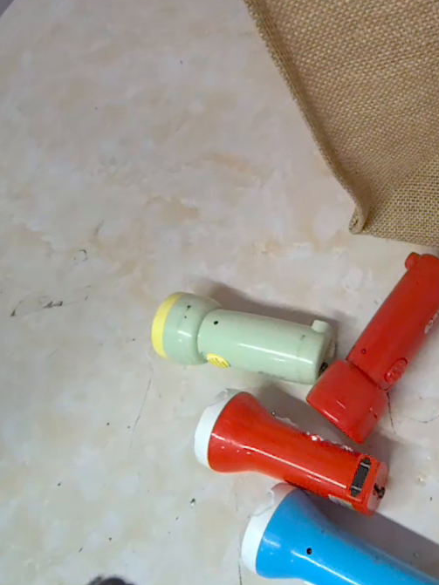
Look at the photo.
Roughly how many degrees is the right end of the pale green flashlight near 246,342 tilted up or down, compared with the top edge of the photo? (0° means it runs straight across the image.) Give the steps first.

Ends: right 333,361; left 153,321
Result: down by 13 deg

